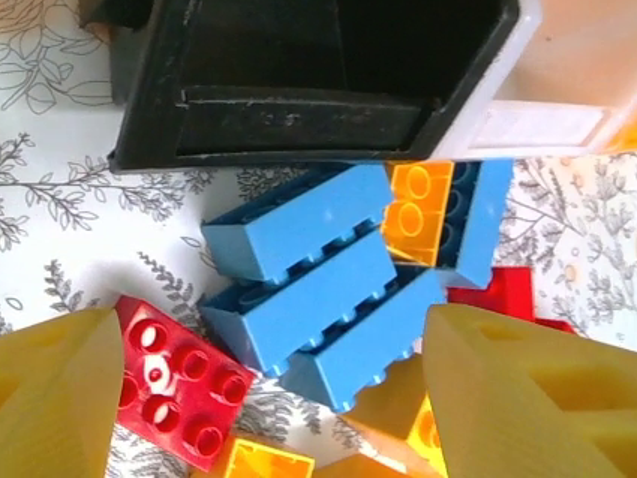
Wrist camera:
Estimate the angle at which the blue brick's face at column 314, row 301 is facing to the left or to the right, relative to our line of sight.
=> Right by 36 degrees
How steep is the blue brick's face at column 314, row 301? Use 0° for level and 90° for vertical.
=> 1 degree
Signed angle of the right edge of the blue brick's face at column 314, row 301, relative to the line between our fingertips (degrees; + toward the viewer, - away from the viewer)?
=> -32
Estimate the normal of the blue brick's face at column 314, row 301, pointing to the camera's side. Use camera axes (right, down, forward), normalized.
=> x=0.60, y=0.00, z=-0.80
